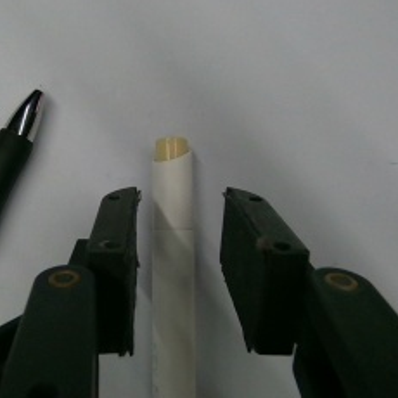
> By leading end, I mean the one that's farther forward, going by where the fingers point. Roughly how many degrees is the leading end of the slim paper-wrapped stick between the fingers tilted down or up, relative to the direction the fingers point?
up by 64°
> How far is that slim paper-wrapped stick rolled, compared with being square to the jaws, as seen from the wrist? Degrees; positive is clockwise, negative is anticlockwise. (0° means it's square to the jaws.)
0
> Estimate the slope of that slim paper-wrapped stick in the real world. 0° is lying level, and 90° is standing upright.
1°
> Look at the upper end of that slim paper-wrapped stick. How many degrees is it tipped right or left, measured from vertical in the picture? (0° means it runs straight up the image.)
0°
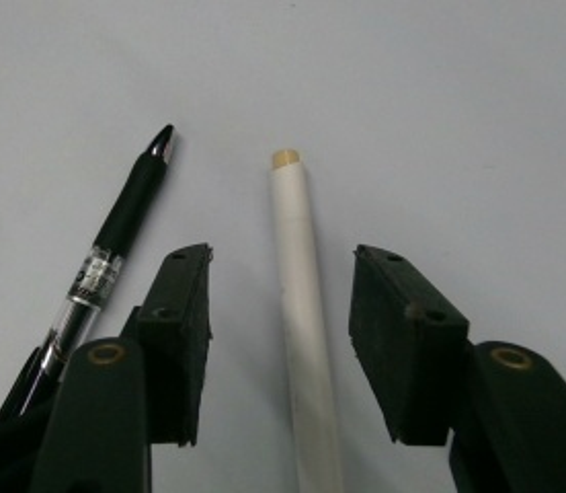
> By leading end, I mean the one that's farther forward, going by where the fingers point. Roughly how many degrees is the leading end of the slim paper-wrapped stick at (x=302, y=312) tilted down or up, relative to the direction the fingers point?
up by 49°
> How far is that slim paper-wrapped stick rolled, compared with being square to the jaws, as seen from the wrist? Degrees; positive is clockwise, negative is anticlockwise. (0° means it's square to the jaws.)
-4
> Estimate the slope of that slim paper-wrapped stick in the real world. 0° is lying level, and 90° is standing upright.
3°
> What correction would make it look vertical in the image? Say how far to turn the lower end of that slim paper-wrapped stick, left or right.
turn it left by 6°
